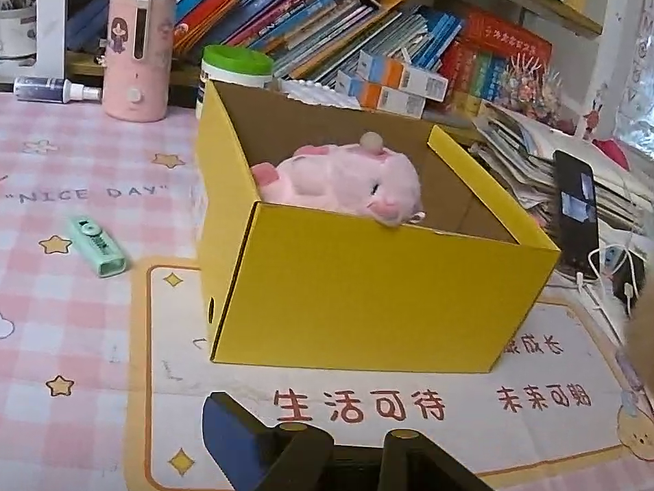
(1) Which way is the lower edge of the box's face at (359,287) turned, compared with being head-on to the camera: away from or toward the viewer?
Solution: away
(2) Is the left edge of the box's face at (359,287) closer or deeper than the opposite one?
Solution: closer
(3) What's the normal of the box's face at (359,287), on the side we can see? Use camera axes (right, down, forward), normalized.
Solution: [0.27, 0.58, -0.77]
